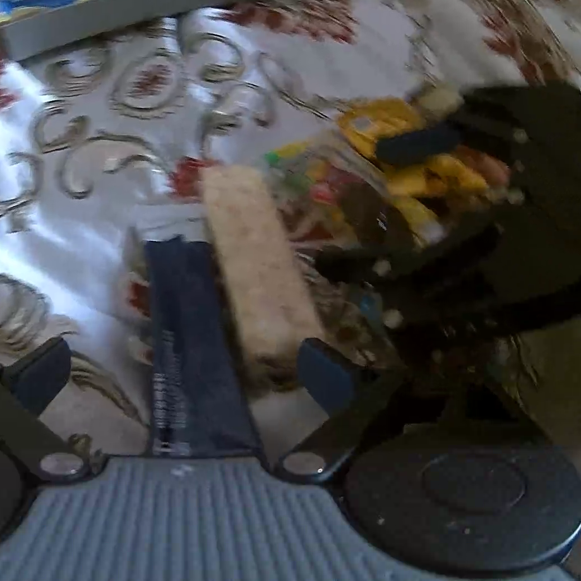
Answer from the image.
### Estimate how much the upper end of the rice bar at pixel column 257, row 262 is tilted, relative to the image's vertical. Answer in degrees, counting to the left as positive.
16

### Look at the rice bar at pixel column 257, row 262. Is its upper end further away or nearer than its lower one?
Further away.

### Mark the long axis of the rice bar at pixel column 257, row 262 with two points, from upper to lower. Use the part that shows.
column 226, row 162 and column 286, row 363

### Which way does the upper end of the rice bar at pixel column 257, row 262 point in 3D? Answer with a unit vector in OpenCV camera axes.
x=-0.26, y=-0.77, z=0.58

